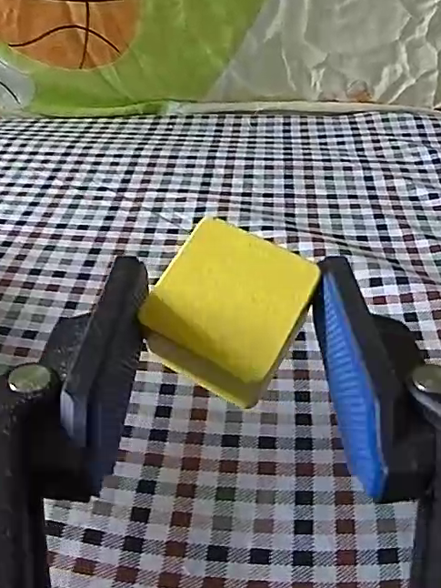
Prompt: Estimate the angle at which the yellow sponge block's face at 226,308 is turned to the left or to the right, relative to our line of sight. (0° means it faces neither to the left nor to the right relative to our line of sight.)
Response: 1° right

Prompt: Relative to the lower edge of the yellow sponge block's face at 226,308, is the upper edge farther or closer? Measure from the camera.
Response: Farther

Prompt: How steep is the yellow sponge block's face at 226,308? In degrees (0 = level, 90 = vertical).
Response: 33°

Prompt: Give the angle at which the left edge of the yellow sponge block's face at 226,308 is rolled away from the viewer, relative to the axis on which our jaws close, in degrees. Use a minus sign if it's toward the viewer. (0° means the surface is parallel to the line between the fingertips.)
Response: -1

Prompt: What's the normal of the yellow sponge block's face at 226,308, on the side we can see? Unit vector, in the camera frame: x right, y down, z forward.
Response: x=0.00, y=-0.30, z=-0.95

